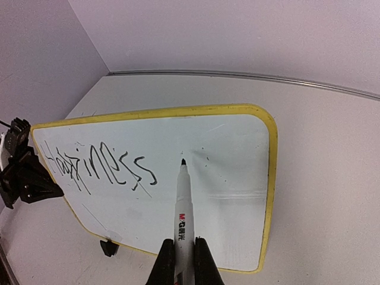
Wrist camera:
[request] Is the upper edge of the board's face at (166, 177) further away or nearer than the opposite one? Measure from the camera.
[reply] Nearer
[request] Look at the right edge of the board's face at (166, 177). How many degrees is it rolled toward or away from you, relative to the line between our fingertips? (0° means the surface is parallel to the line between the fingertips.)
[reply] Toward me by 20 degrees
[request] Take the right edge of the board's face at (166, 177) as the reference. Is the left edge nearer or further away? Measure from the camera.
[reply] Further away
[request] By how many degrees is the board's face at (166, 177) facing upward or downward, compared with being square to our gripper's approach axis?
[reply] Downward by 4 degrees
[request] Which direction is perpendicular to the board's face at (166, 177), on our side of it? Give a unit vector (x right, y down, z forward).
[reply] x=-0.32, y=0.48, z=-0.82
